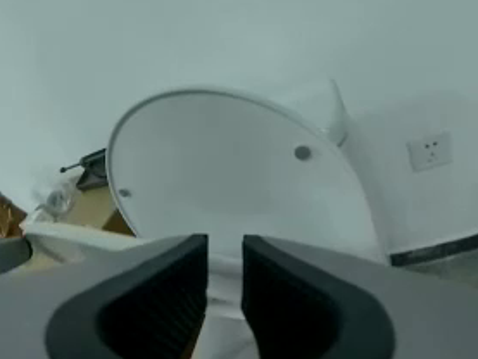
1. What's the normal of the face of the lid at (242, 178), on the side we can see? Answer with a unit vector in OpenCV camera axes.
[-0.30, 0.63, -0.72]
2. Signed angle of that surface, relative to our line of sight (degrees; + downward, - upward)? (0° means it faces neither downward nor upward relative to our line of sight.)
41
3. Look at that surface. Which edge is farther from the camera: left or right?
Left
